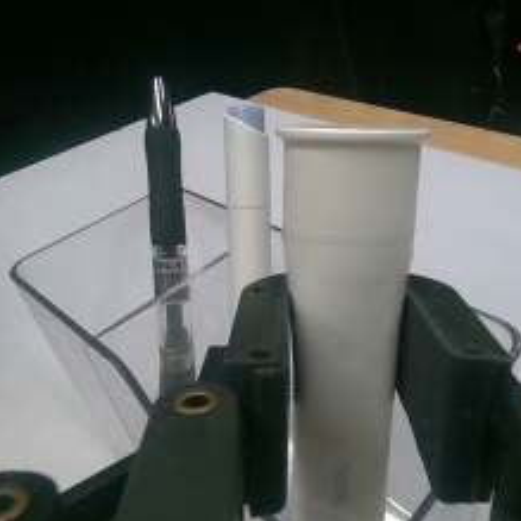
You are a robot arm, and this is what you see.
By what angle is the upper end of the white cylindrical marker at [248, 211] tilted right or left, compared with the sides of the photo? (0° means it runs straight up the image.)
left by 1 deg
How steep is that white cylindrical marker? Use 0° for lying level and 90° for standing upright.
65 deg
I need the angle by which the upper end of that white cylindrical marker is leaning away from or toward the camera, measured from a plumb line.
away from the camera by 24 deg
